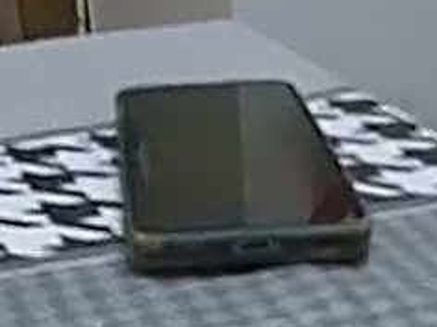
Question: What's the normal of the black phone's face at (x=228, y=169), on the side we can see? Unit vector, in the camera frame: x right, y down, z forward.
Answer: x=-0.04, y=-0.93, z=-0.35

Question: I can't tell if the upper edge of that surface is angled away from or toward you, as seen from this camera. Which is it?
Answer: away from me

